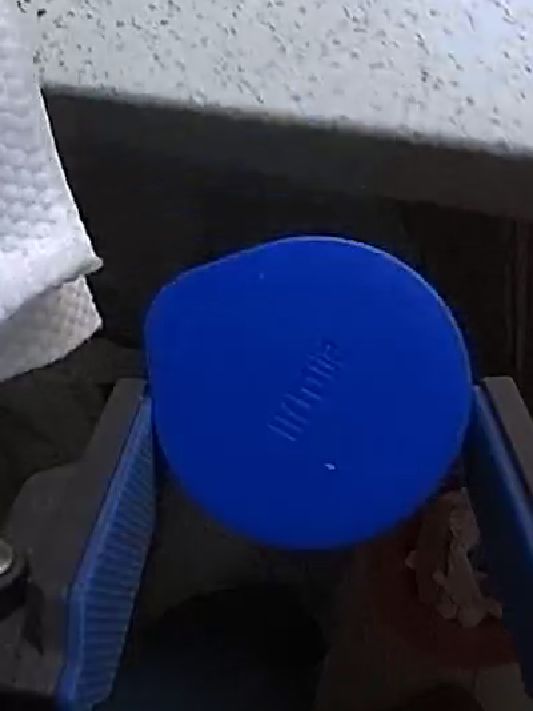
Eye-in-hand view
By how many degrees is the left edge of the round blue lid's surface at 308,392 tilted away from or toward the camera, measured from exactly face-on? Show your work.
Normal (right, down, forward): (-0.09, -0.11, -0.99)
Result: 3 degrees away
